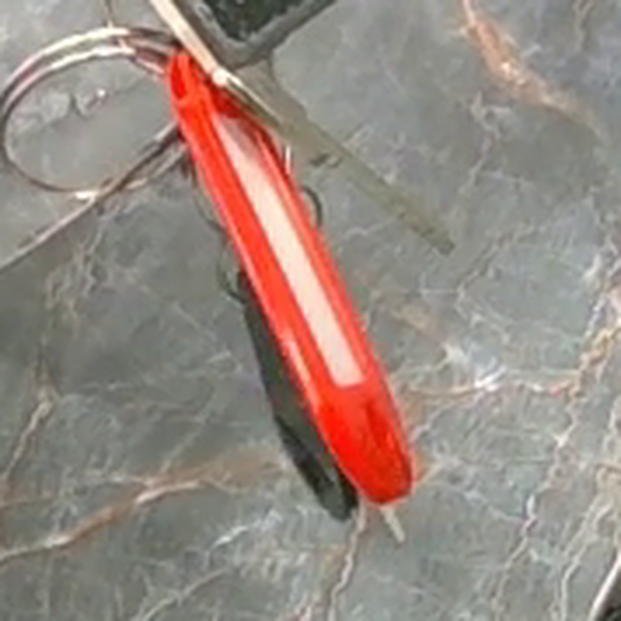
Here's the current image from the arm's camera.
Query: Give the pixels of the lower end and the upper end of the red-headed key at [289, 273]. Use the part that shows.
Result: [391, 502] and [190, 50]
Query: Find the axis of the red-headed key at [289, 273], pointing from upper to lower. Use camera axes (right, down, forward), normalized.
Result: (0.41, 0.91, -0.07)
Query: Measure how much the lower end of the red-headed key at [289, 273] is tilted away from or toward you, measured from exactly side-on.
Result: 6° toward me
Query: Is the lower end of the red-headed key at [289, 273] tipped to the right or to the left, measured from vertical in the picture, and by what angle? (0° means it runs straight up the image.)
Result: 24° to the right
